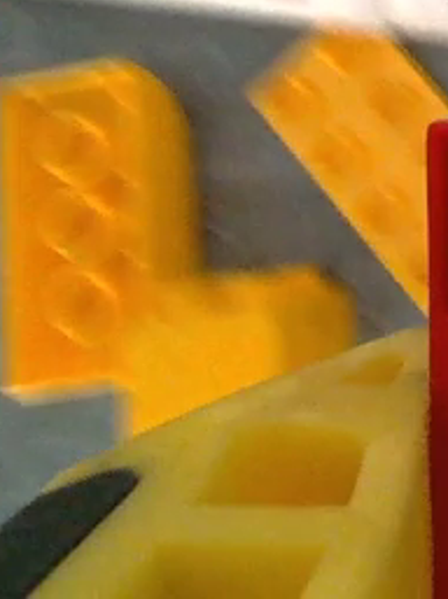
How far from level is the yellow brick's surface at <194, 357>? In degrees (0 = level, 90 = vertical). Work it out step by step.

Normal (right, down, forward): [-0.51, 0.10, -0.85]
Up: [-0.51, 0.12, -0.85]
Result: 2°

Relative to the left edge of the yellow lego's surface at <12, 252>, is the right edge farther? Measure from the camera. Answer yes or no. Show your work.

Normal (right, down, forward): [-0.44, 0.08, -0.90]
Result: No

